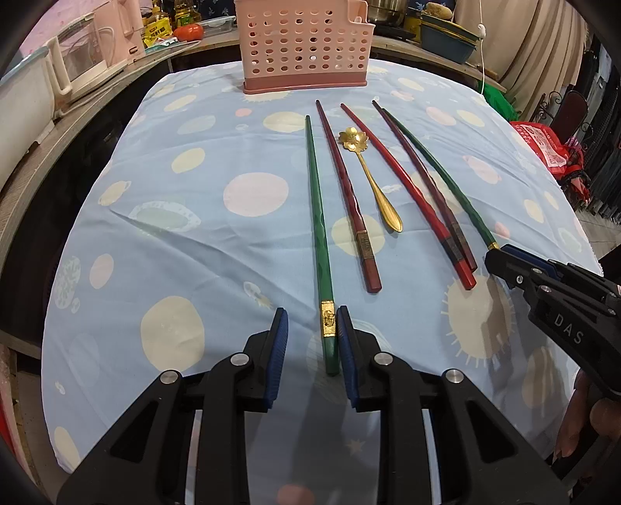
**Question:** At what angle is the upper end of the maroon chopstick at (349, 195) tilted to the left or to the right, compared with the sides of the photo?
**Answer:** to the left by 17 degrees

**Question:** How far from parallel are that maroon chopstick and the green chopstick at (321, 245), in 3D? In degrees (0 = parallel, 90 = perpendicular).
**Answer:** 4 degrees

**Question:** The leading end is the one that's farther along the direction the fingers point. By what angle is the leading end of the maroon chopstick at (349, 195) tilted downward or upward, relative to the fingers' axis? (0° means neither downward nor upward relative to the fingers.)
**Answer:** upward by 45 degrees

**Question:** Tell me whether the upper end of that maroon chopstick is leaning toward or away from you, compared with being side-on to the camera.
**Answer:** away from me

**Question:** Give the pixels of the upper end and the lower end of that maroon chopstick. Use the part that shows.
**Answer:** (316, 100) and (376, 292)

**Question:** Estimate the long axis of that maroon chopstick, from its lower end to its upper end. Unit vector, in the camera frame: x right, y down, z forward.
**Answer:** [-0.12, -0.86, 0.49]

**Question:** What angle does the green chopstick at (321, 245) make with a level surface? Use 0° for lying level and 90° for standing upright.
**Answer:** 1 degree

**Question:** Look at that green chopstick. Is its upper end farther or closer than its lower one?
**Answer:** farther

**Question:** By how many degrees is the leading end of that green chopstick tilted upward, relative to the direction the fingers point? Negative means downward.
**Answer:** 45

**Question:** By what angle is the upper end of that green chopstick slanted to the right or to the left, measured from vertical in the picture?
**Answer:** to the left by 6 degrees

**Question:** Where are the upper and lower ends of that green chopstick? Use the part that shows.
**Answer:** (307, 115) and (332, 375)

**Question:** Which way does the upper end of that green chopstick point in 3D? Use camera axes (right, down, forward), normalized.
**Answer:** [-0.06, -0.86, 0.50]

